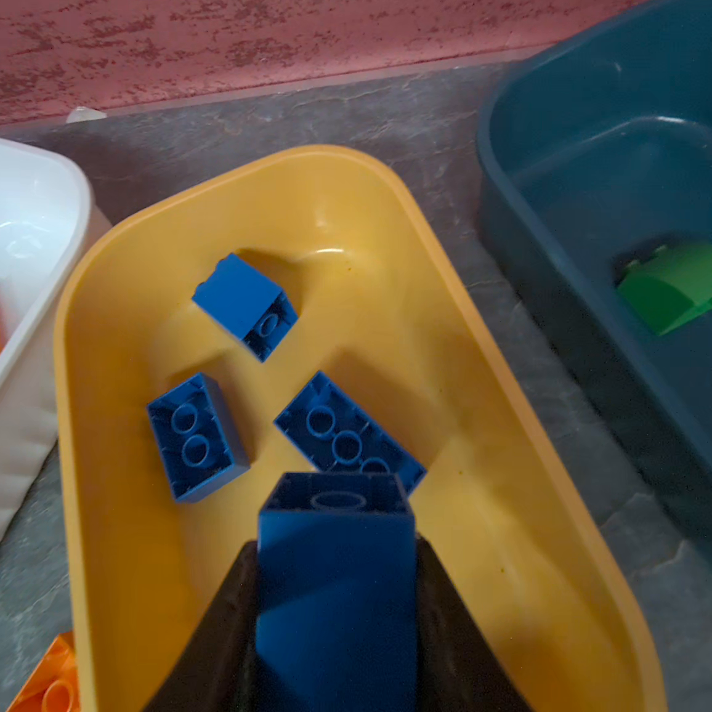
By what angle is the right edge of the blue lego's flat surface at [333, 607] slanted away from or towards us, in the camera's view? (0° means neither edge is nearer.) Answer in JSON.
{"direction": "towards", "degrees": 5}
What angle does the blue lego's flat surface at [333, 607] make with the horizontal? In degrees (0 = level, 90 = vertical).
10°
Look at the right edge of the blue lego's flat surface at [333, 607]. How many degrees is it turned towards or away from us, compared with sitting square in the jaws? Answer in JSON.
{"direction": "towards", "degrees": 6}
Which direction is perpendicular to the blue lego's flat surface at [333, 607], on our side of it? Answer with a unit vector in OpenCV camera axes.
(-0.03, -0.20, -0.98)
